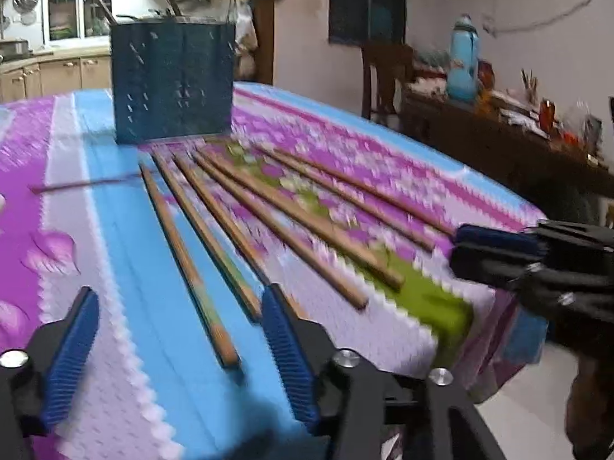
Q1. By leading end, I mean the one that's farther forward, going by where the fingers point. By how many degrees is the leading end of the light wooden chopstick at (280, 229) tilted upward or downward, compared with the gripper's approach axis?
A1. 12° upward

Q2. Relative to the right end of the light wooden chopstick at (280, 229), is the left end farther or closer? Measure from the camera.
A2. farther

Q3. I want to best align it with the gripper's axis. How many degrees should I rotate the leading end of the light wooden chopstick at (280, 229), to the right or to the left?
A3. turn it 20° to the right

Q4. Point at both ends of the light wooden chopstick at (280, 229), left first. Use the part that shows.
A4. (192, 153) and (364, 308)

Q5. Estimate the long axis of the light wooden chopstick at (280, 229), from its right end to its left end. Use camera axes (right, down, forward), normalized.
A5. x=-0.61, y=-0.50, z=0.61

